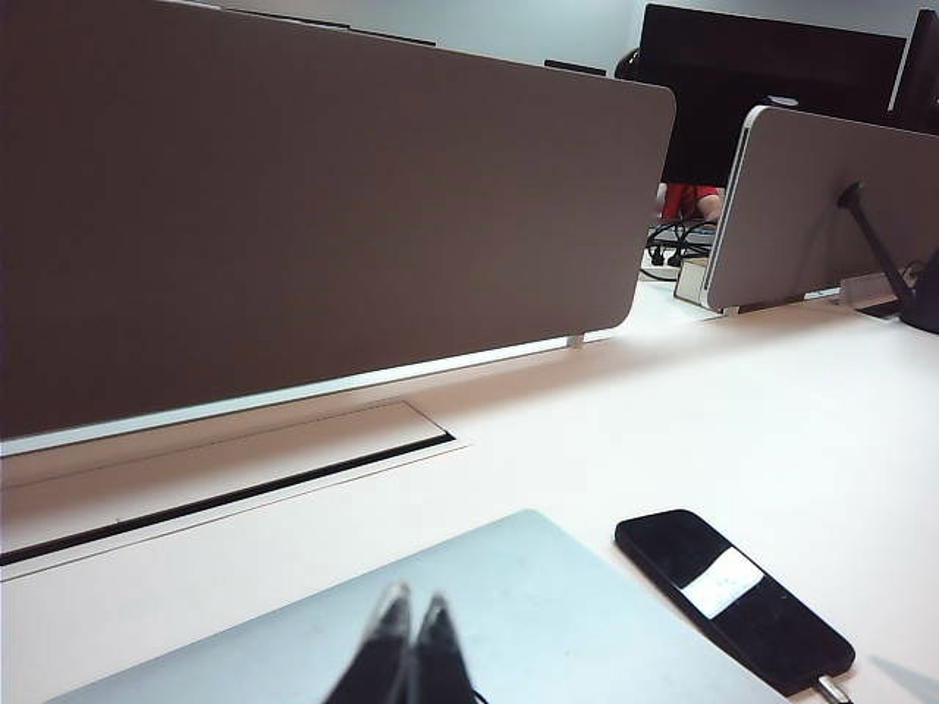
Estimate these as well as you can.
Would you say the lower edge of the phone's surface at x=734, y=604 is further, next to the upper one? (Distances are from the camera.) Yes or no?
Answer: No.
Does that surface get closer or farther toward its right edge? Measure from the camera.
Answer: Farther.
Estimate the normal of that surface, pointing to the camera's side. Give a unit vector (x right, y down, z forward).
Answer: [0.10, -0.92, -0.37]
